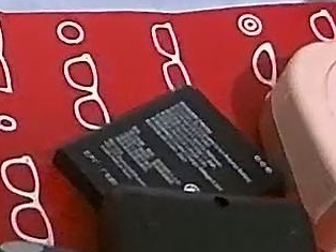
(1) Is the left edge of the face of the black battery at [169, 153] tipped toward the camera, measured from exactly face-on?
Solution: yes
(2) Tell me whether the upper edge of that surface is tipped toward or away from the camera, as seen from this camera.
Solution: away
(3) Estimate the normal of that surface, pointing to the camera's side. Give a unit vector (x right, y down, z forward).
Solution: x=0.33, y=-0.68, z=-0.66
